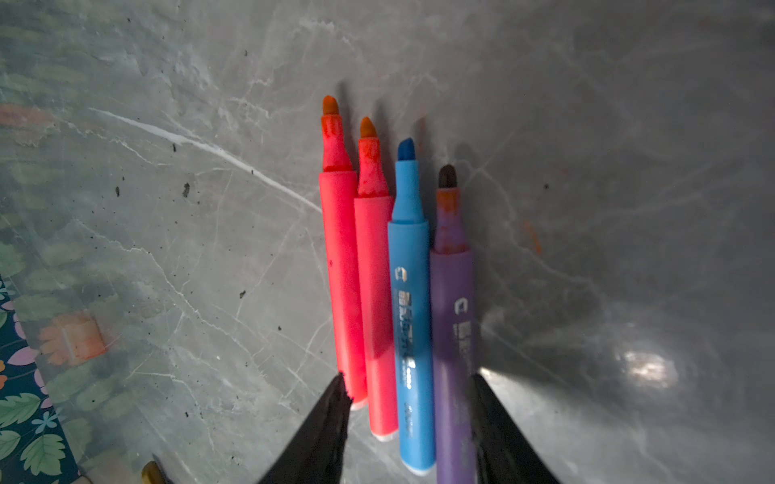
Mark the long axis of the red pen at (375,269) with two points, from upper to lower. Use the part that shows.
(369,117) and (384,441)
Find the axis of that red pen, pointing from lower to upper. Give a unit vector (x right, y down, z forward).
(-0.04, -0.98, -0.19)
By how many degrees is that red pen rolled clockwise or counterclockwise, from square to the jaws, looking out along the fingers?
counterclockwise by 2 deg
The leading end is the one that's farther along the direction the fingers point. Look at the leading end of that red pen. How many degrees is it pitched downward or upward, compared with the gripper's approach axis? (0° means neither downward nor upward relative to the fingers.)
upward by 73 deg
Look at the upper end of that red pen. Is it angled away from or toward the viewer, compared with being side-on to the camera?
toward the viewer
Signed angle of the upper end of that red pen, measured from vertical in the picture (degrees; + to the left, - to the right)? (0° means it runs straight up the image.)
3
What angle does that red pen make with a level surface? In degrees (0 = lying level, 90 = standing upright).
2 deg
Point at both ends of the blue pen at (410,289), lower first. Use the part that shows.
(418,475) and (405,138)
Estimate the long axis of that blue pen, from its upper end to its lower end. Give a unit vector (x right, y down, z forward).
(0.05, 0.98, 0.19)
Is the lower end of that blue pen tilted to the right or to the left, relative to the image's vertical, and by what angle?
to the right by 2 deg
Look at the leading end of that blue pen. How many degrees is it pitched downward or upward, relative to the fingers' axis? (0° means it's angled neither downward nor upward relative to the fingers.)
upward by 73 deg
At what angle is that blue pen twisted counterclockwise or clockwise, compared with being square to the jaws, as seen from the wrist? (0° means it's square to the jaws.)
counterclockwise by 2 deg
